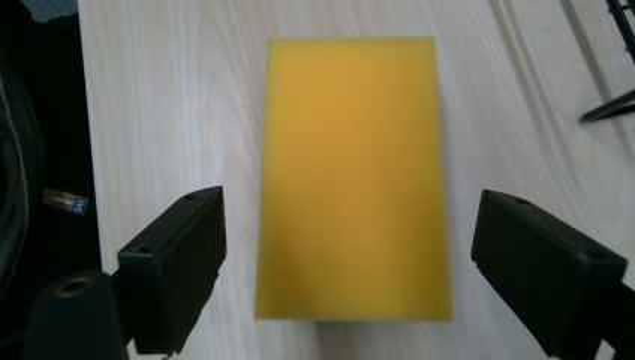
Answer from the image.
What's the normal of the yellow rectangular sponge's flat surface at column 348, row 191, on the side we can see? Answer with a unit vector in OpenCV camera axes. x=-0.04, y=-0.18, z=-0.98
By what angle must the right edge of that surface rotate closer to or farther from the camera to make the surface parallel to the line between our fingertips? Turn it farther from the camera by 3 degrees.
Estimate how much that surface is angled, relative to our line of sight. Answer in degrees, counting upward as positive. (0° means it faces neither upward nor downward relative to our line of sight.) 8
